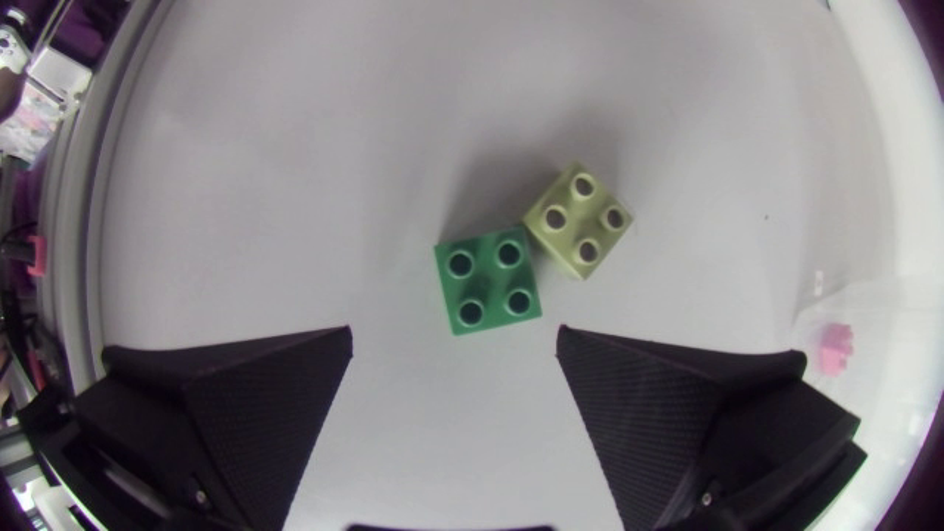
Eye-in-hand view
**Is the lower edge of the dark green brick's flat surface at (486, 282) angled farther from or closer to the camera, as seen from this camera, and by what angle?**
4 degrees farther from the camera

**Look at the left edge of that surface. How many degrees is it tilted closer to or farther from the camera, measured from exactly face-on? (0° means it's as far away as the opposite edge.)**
5 degrees closer to the camera

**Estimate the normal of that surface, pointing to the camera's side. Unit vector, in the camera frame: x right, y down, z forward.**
x=0.05, y=0.02, z=-1.00

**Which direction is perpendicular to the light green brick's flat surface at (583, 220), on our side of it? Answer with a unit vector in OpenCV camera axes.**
x=0.00, y=0.00, z=-1.00

